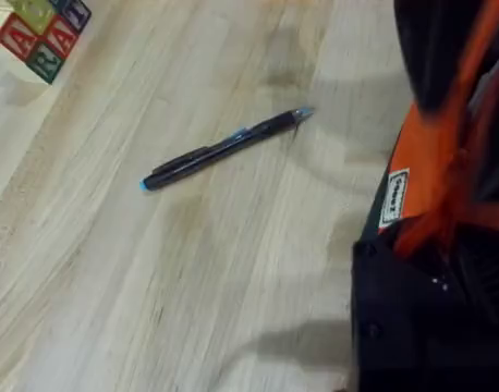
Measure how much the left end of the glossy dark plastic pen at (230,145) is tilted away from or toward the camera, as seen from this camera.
Away by 6°
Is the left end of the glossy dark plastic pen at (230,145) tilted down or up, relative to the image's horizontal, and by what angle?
Down by 24°
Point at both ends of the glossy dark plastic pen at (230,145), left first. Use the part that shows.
(140,185) and (312,109)
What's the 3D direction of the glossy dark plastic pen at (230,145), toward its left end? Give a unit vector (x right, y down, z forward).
[-0.90, 0.42, 0.12]
